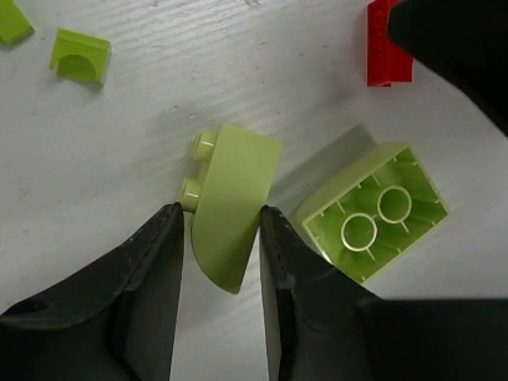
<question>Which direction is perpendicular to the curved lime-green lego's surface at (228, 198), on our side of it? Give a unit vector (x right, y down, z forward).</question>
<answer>[0.14, 0.06, -0.99]</answer>
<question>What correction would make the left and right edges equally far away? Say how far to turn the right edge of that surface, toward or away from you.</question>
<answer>Turn it toward me by 5°</answer>
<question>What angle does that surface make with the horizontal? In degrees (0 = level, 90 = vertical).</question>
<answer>6°</answer>
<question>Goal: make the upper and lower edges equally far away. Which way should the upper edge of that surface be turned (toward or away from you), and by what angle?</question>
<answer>Turn it away from me by 5°</answer>
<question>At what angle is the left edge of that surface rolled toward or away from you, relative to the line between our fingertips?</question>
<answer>Toward me by 8°</answer>
